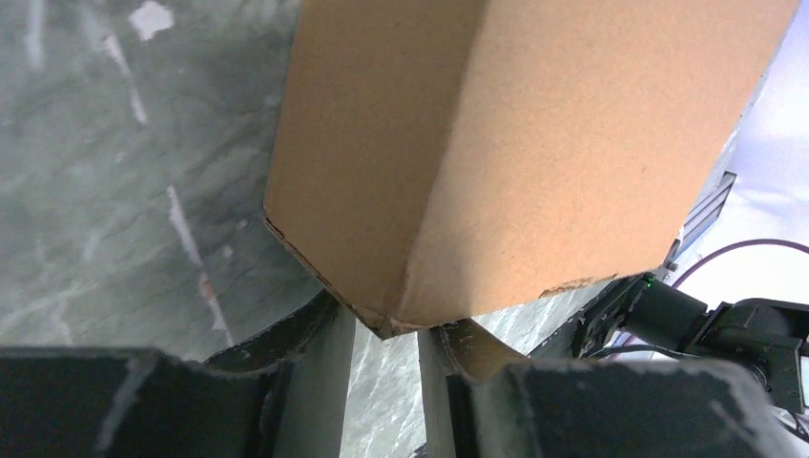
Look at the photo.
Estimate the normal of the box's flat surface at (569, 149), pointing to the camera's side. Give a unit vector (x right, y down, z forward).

[0.58, 0.42, -0.70]

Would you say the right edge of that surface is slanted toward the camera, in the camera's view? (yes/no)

No

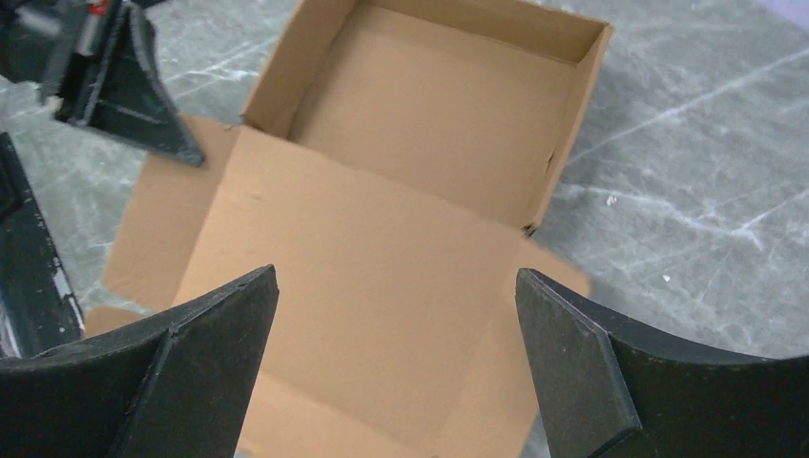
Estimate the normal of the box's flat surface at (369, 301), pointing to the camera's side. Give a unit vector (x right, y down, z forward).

[-0.20, -0.11, -0.97]

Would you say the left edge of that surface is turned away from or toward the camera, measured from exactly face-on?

Away

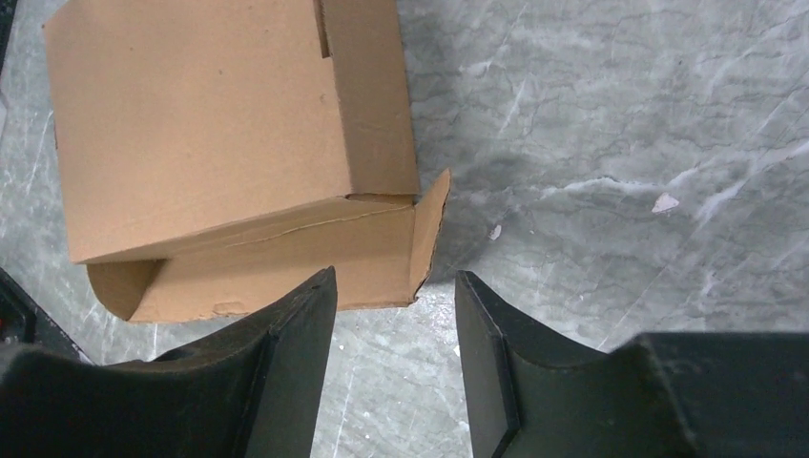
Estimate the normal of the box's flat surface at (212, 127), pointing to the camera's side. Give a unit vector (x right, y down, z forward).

[-0.50, 0.04, -0.87]

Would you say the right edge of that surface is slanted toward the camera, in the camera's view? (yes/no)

Yes

